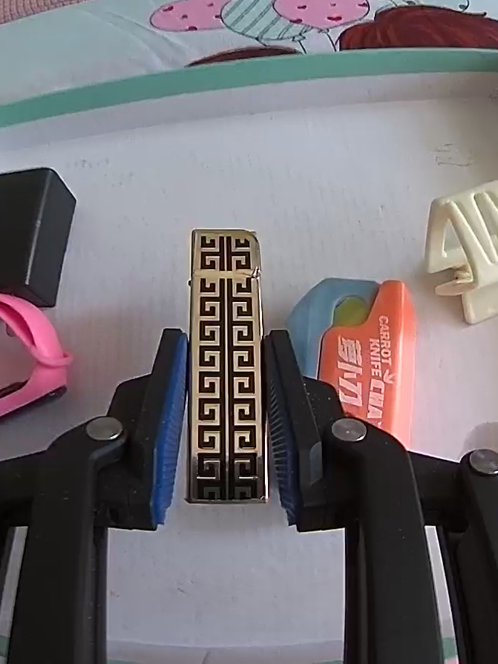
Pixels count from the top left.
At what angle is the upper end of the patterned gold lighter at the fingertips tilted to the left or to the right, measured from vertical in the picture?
0°
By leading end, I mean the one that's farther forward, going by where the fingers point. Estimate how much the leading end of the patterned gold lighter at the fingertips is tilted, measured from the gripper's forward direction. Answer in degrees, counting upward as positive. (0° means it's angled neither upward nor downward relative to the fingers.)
39
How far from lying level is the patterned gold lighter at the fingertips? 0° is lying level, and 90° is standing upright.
4°
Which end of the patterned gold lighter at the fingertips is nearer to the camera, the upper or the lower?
the lower end
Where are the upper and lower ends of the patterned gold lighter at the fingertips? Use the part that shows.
225,230 and 225,502
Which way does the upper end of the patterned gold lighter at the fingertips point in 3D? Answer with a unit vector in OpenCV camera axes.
[-0.03, -0.92, 0.38]
